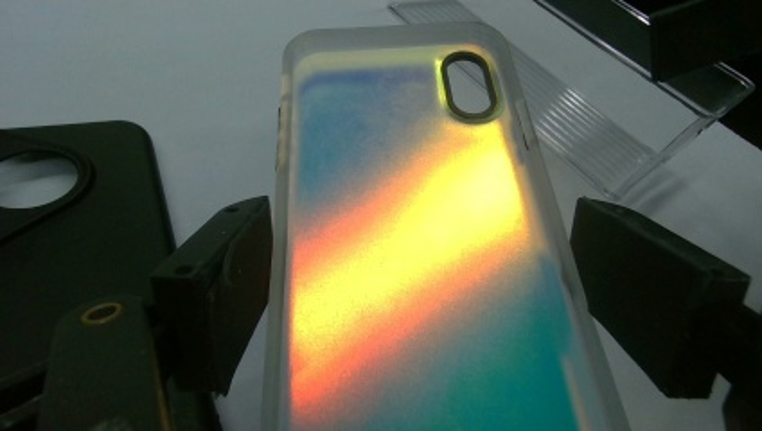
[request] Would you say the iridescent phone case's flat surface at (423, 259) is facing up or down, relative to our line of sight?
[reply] up
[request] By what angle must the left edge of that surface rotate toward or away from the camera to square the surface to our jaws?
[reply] turn it toward the camera by 2°
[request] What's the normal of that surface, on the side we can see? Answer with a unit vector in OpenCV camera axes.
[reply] x=-0.03, y=-0.40, z=-0.92
